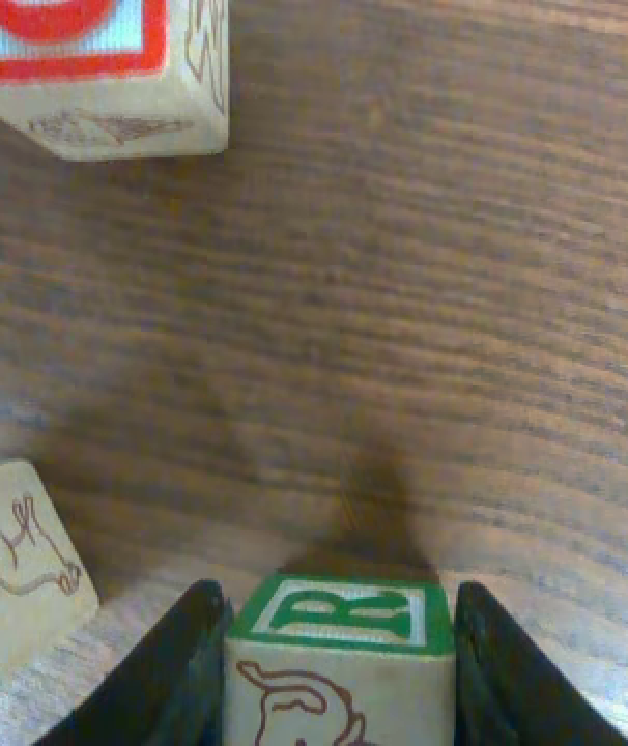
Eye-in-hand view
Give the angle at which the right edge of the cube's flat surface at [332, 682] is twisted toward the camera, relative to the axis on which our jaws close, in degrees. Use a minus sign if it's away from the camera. 3
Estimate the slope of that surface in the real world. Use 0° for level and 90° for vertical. 2 degrees
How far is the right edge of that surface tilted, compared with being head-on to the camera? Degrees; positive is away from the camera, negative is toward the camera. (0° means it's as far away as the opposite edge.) -4
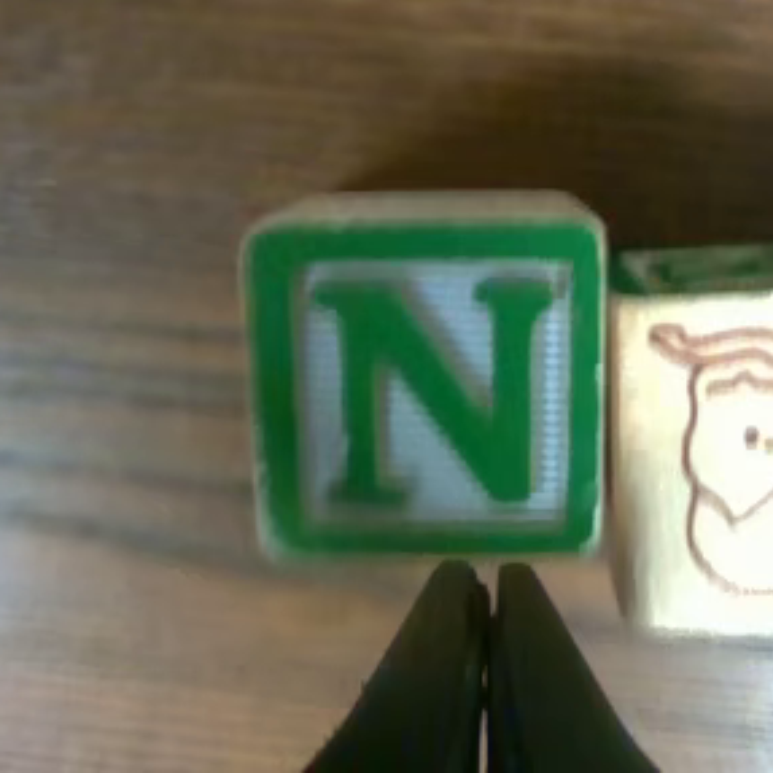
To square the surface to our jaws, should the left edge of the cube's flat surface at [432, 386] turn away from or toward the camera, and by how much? Turn it toward the camera by 1 degree
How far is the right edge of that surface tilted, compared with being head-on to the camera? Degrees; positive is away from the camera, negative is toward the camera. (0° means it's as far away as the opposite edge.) -5
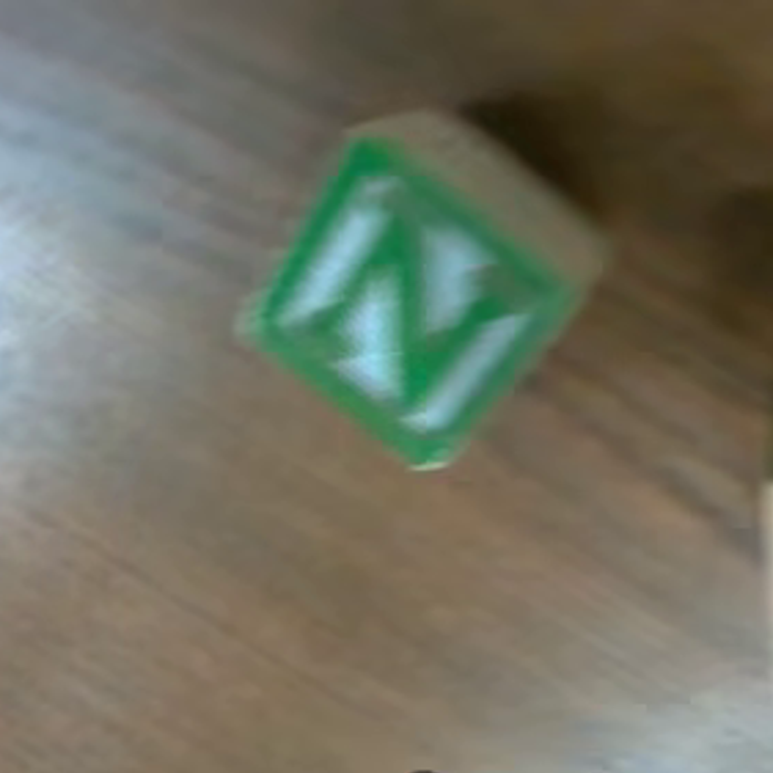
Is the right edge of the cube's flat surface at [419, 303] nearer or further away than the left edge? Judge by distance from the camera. Nearer
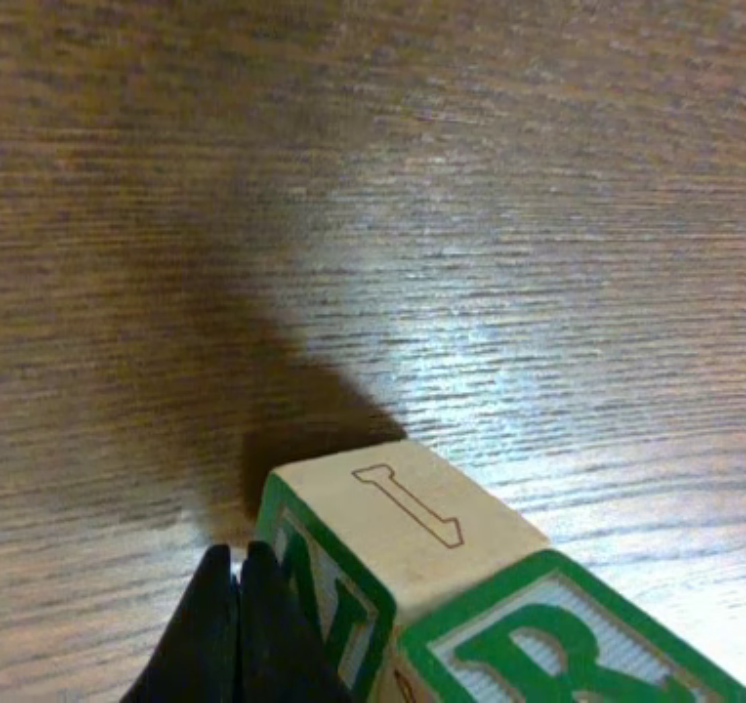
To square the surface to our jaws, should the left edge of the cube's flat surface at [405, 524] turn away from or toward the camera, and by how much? Turn it away from the camera by 5 degrees
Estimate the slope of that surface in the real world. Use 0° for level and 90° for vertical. 90 degrees
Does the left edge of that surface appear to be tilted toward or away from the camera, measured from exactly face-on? Toward the camera
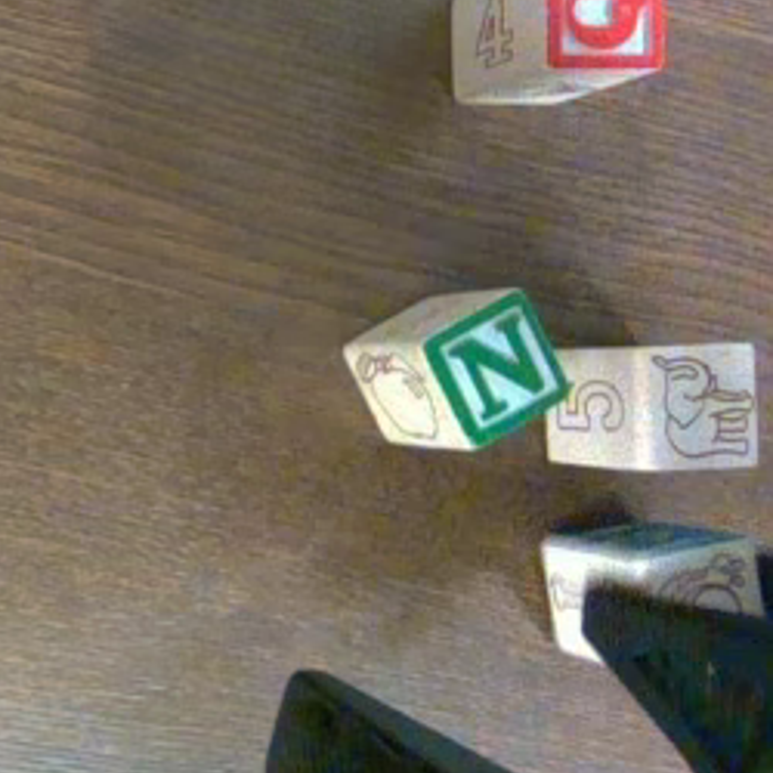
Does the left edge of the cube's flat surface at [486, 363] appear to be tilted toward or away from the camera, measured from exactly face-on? Toward the camera
